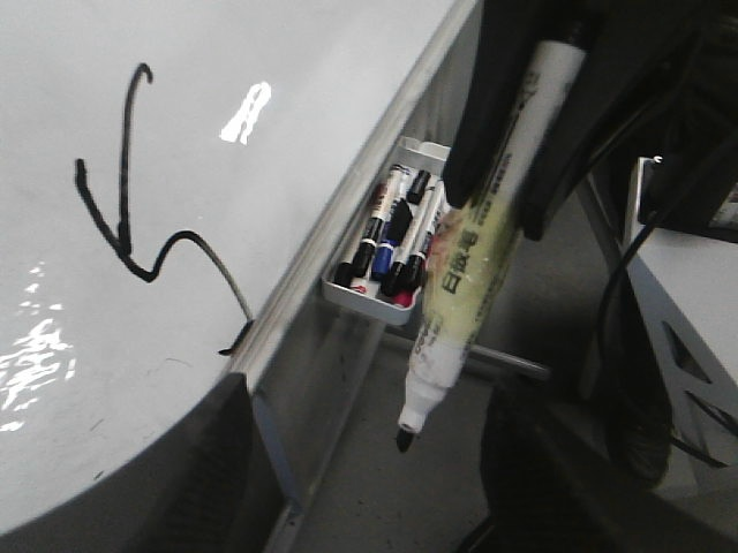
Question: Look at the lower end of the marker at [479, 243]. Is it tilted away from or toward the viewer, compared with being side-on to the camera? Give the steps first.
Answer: Ends: lower [406, 432]; upper [559, 41]
Axis, upper to lower (right, down, forward): (-0.28, 0.88, 0.39)
Result: away from the viewer

